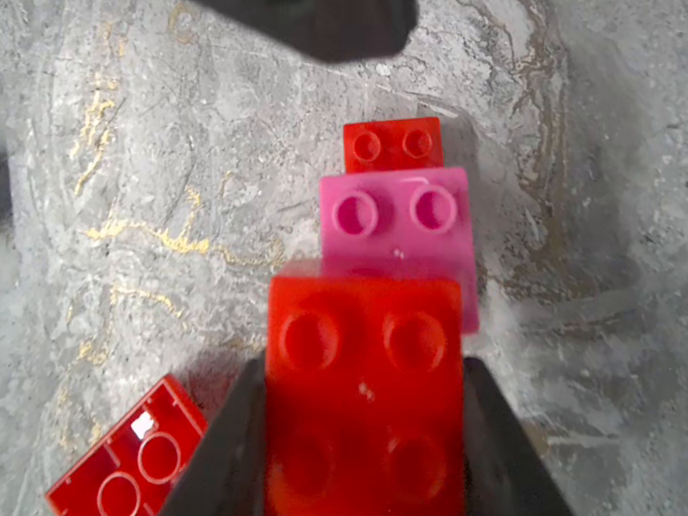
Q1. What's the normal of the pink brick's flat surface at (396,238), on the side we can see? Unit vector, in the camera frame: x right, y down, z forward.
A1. x=-0.10, y=0.20, z=-0.98

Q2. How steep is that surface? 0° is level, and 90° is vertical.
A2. 4 deg

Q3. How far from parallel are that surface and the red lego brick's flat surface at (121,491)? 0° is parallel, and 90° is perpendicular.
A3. 7 deg

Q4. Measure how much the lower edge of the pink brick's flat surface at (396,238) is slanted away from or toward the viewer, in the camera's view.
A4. 10 deg away

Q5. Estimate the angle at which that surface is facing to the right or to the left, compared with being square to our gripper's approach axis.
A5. 3 deg left

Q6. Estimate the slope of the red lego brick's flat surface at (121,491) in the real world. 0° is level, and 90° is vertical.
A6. 7 deg

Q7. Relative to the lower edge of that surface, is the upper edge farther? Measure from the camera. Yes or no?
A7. no

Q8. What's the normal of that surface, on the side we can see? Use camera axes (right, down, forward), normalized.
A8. x=0.01, y=0.13, z=-0.99

